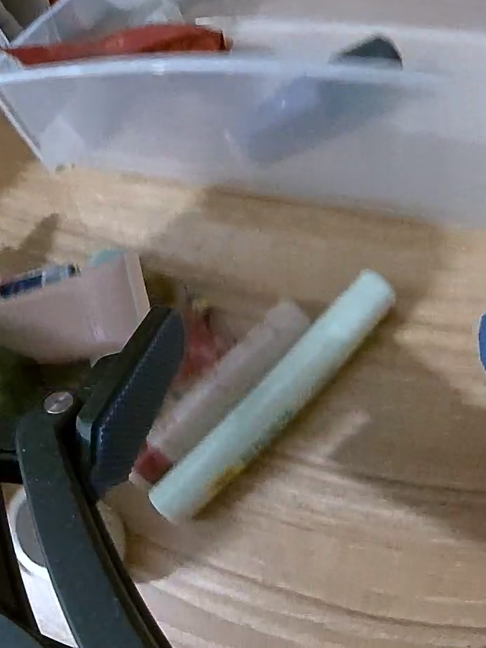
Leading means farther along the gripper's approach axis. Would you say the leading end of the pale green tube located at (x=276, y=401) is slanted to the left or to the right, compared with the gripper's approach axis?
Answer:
right
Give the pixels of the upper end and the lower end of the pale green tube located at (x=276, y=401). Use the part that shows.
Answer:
(x=386, y=280) and (x=160, y=513)
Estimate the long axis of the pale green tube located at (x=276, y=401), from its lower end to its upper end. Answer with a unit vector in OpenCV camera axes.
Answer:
[0.70, -0.71, 0.06]
